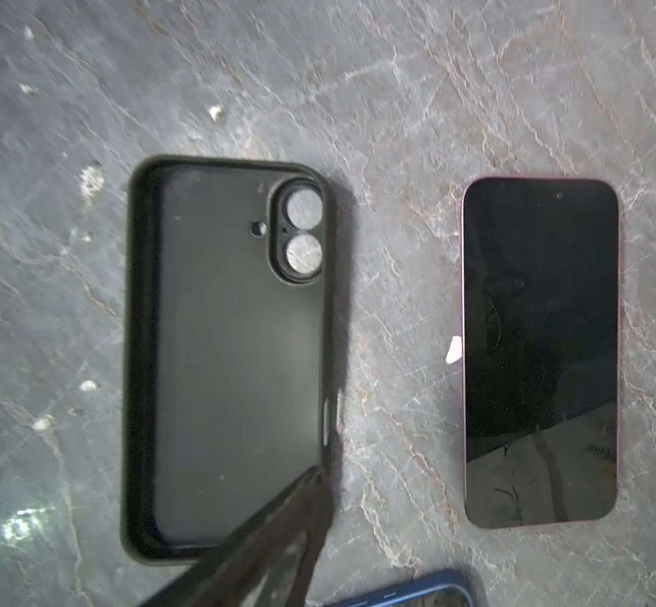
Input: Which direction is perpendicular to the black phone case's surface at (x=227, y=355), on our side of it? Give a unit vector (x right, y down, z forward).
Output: (-0.31, 0.06, -0.95)
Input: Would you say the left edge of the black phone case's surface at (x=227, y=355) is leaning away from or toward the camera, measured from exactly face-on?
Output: Away
